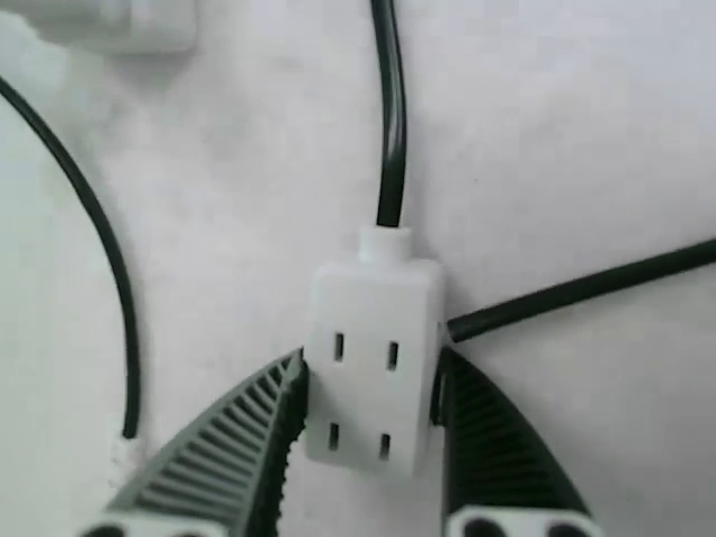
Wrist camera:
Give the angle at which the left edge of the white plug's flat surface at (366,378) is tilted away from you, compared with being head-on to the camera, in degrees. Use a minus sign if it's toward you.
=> 15
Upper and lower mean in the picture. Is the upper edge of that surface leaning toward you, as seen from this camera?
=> Yes.
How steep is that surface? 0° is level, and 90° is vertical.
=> 8°.
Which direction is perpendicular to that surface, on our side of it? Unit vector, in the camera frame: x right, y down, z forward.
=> (-0.26, 0.14, -0.95)
